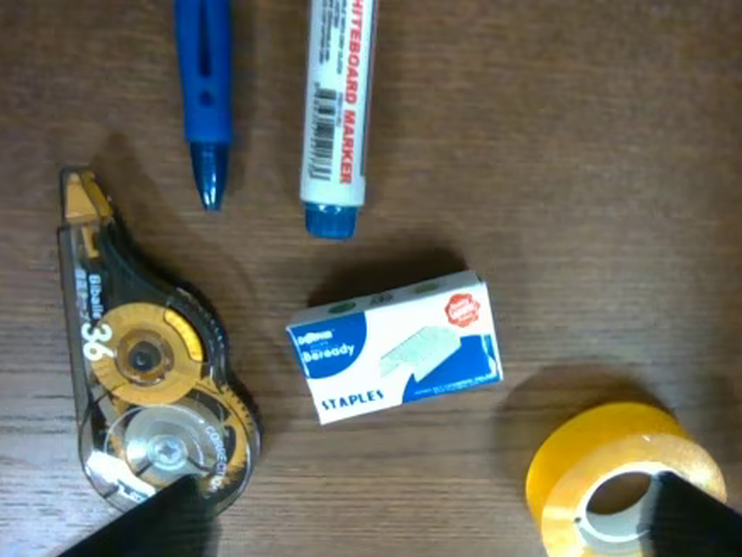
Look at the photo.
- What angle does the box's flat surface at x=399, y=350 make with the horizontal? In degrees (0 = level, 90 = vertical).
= 4°
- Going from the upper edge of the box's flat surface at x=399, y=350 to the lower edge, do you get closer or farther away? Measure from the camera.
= Farther away
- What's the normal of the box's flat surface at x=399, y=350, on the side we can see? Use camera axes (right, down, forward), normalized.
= (-0.04, 0.29, -0.96)
